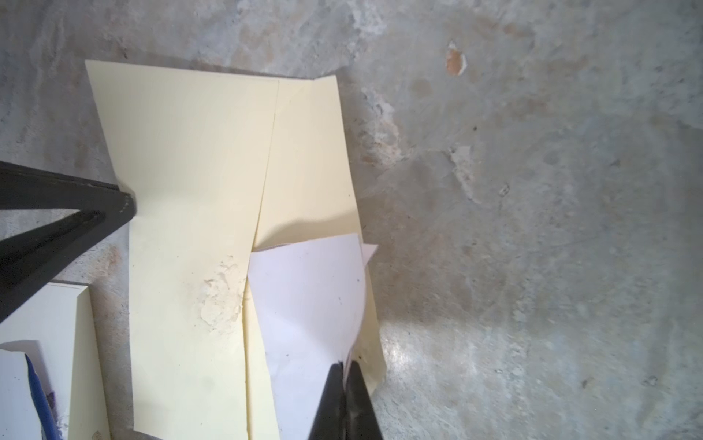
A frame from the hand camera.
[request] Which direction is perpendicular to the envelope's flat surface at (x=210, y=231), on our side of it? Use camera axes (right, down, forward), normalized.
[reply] x=-0.18, y=0.07, z=-0.98
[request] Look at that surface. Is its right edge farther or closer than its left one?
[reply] closer
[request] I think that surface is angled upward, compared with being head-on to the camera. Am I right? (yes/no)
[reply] no
